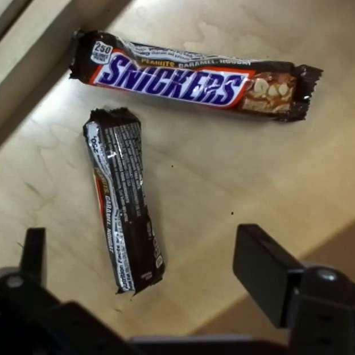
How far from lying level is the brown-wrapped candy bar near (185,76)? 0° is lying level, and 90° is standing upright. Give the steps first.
Ends: right (312,98); left (72,57)
Axis, left to right (right, down, forward): [0.96, 0.19, 0.21]
Up: [0.07, 0.24, -0.97]
Result: 5 degrees.
